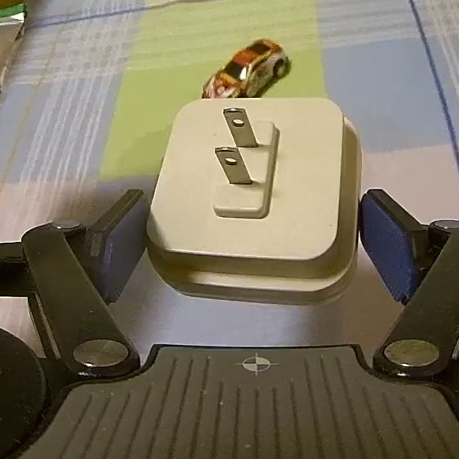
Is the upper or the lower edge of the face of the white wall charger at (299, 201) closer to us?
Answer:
the lower edge
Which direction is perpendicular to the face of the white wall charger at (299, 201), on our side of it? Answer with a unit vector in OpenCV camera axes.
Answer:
[-0.21, -0.42, -0.88]
